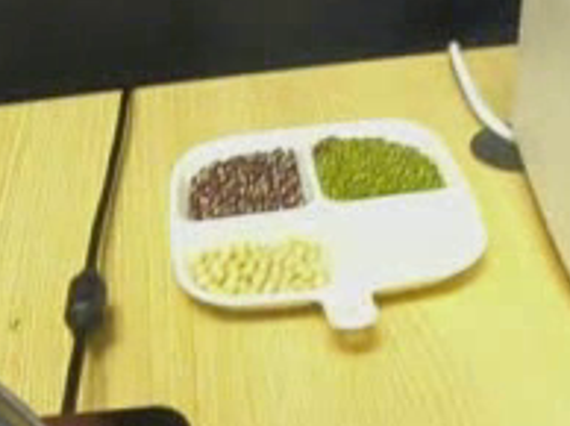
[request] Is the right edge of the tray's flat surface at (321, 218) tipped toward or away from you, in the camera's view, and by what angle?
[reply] 2° toward
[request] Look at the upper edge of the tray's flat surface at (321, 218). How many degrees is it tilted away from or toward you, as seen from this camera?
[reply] 51° away
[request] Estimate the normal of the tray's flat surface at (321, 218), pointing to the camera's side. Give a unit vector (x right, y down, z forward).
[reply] [-0.04, -0.78, -0.62]
